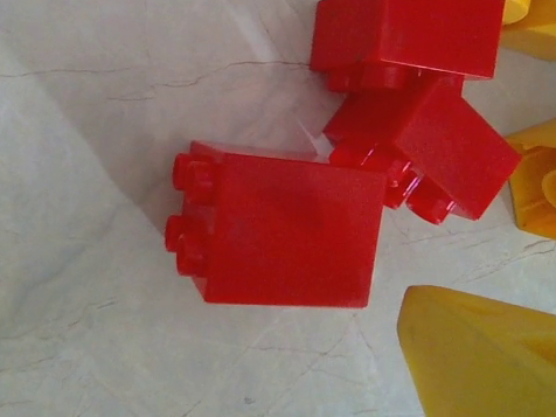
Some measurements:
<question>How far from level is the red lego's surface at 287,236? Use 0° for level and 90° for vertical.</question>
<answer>1°</answer>
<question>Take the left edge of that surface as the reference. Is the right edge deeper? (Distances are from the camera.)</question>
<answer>Yes</answer>
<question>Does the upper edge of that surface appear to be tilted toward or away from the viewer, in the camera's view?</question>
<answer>Toward</answer>
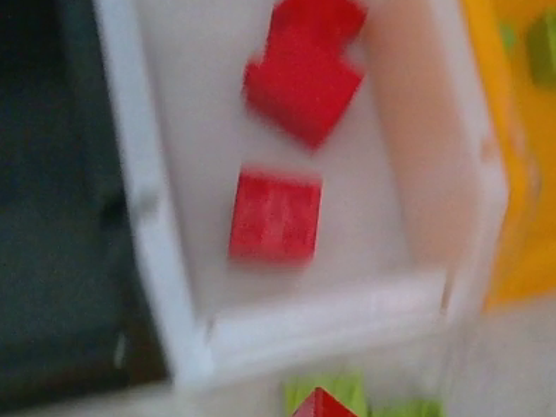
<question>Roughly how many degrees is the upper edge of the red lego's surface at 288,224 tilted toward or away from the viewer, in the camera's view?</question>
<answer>Away by 20°</answer>
